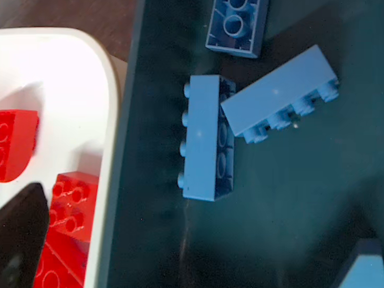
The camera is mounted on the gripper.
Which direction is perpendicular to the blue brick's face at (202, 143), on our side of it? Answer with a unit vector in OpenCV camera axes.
x=-0.38, y=0.01, z=-0.92
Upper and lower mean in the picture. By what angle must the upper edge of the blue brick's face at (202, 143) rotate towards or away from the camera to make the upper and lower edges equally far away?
Turn it 1 degree away from the camera.
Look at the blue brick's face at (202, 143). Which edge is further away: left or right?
The left edge.
